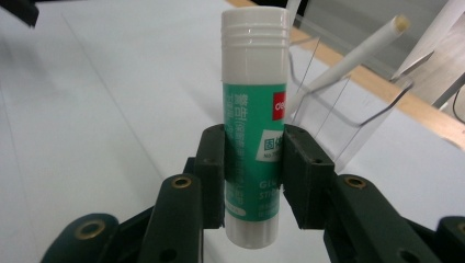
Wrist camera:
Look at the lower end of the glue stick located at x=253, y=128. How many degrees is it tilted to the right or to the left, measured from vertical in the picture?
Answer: 1° left
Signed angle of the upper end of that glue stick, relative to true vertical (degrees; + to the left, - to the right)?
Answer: 17
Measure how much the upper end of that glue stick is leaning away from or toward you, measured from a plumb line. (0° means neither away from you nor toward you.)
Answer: 31° away
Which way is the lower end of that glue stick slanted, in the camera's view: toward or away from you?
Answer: away
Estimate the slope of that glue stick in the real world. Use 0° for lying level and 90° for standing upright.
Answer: 56°
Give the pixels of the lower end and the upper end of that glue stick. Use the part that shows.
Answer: x=252, y=248 and x=255, y=7
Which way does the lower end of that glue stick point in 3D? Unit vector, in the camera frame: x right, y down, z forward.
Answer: x=0.01, y=0.97, z=0.25
